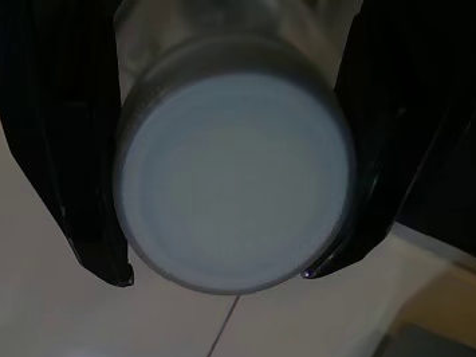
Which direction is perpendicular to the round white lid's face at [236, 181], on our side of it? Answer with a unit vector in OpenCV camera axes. [0.10, 0.38, -0.92]
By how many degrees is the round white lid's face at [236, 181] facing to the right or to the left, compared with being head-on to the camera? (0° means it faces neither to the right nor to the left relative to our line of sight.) to the right by 6°
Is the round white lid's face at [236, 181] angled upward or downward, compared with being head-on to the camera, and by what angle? downward by 23°
